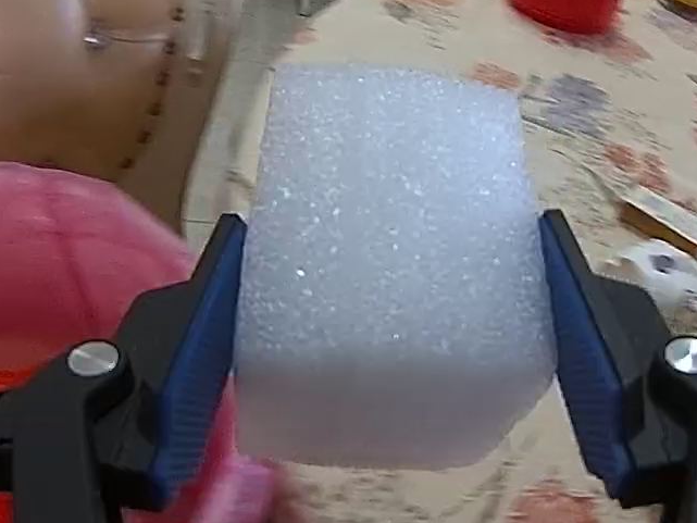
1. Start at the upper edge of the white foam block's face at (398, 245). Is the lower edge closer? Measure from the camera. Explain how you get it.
Normal (right, down, forward): [0.04, -0.47, -0.88]
Result: yes
